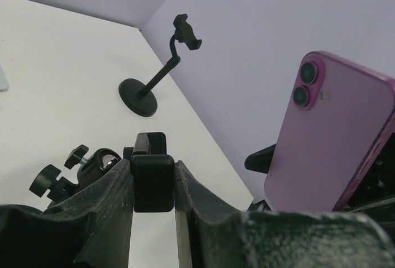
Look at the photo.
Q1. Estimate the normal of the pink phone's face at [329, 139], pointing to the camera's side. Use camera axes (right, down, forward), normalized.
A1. (-0.93, 0.14, -0.34)

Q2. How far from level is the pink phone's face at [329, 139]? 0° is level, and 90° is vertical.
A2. 54°

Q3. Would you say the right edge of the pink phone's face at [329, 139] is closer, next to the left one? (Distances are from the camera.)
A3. Yep

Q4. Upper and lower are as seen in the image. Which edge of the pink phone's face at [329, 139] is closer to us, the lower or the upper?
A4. Upper

